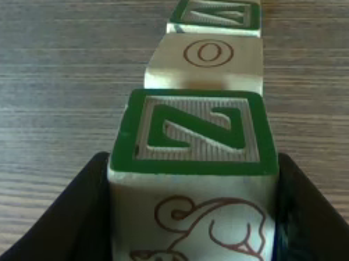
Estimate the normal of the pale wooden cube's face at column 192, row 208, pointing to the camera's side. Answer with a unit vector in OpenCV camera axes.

[-0.09, 0.49, -0.87]

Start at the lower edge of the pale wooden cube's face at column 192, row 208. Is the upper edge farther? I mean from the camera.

No

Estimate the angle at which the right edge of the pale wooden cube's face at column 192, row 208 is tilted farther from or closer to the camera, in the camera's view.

Closer by 4°

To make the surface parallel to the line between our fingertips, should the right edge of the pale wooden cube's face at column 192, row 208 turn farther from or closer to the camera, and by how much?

Turn it farther from the camera by 2°

